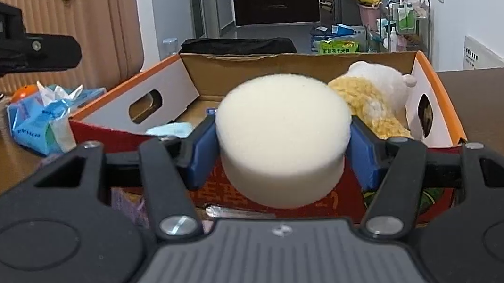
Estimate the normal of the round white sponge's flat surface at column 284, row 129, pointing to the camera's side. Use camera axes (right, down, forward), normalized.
[-0.11, -0.51, -0.86]

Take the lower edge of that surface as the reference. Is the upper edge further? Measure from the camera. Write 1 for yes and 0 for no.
1

